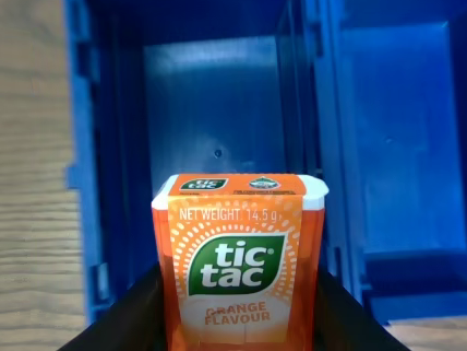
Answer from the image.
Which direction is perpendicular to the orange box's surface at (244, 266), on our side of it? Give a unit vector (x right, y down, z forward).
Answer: (0.00, 0.23, -0.97)
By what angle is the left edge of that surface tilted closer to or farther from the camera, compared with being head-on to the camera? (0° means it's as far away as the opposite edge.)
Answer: closer by 2°
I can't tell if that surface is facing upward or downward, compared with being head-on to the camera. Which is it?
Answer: down
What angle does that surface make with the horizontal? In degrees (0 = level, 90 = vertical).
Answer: 12°
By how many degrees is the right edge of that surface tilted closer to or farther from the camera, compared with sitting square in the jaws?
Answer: farther by 4°
